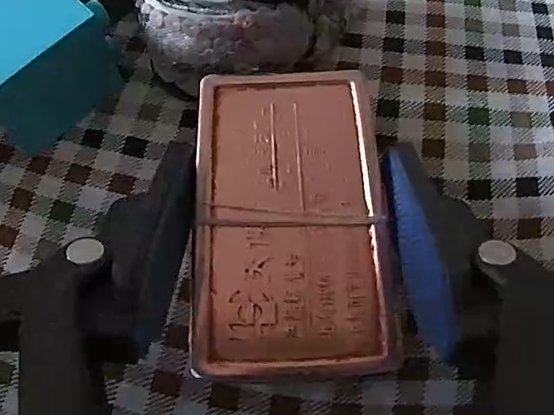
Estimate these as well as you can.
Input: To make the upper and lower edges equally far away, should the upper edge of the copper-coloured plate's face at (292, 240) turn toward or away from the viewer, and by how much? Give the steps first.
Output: Normal (right, down, forward): [-0.03, -0.34, -0.94]
Result: turn it toward the viewer by 16°
